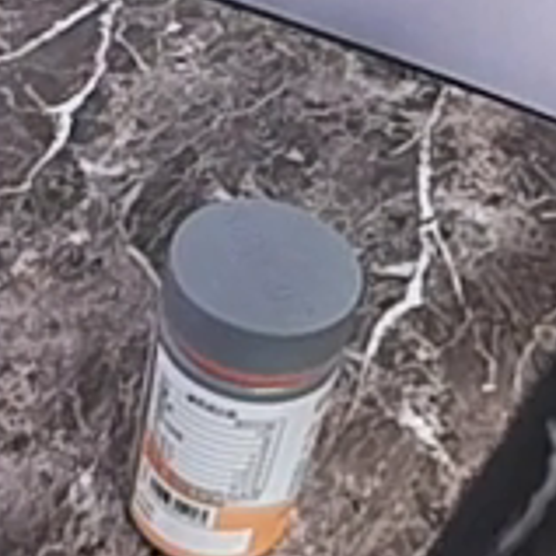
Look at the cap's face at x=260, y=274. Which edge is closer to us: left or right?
the left edge
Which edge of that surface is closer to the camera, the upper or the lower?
the lower edge
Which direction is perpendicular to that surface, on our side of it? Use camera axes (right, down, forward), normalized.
[0.19, -0.69, -0.69]
